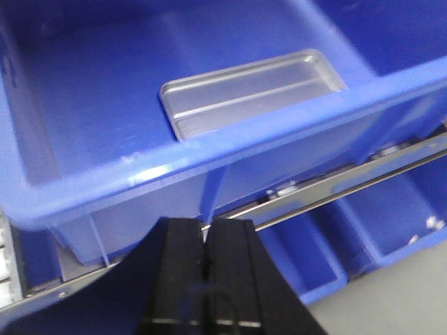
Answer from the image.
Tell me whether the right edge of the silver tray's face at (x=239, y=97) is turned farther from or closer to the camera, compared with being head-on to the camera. Farther.
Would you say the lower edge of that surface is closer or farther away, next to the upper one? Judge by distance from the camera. Closer.
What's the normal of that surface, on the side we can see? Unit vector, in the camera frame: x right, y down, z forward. [0.19, -0.50, -0.84]
